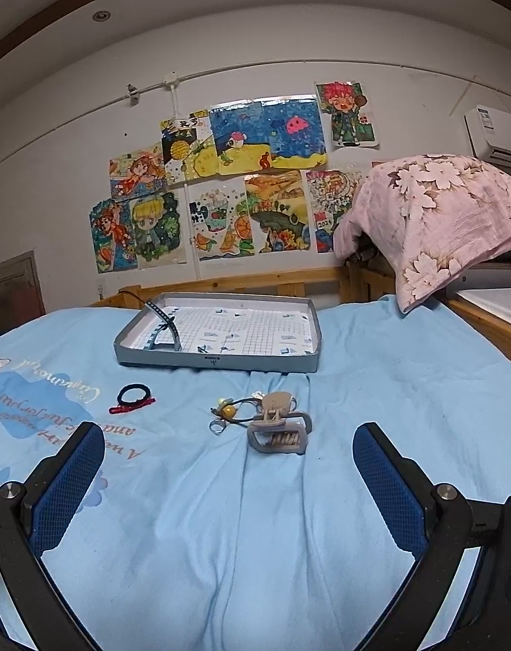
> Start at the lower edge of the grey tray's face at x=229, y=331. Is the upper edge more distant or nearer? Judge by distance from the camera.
More distant
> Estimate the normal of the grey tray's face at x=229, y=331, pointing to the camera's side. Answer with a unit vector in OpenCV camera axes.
[0.01, -0.89, -0.45]
